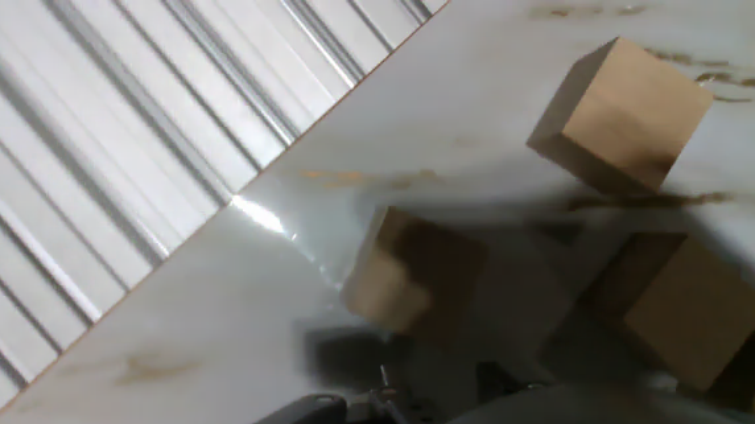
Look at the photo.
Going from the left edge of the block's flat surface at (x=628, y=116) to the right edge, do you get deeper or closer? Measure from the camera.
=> Deeper
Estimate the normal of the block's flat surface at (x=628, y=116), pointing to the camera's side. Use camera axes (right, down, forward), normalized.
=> (0.08, 0.01, -1.00)
